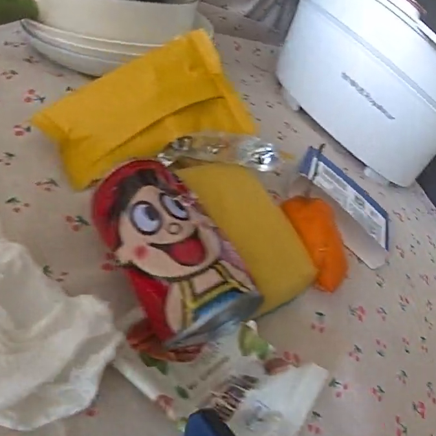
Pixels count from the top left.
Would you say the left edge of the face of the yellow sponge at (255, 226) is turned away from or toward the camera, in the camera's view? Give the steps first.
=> Normal (right, down, forward): x=0.43, y=-0.60, z=-0.67
Result: toward
